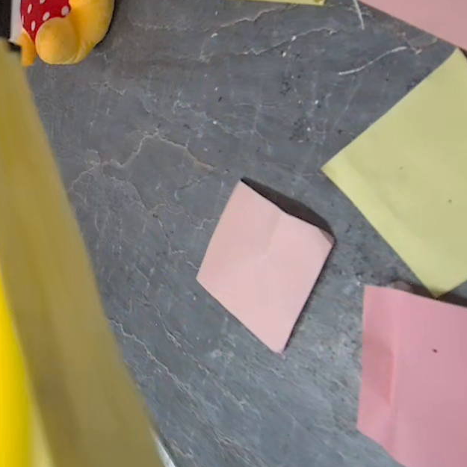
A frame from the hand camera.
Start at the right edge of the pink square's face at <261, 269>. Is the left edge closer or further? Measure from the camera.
Further.
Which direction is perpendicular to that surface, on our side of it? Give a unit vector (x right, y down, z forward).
x=-0.68, y=0.00, z=-0.74
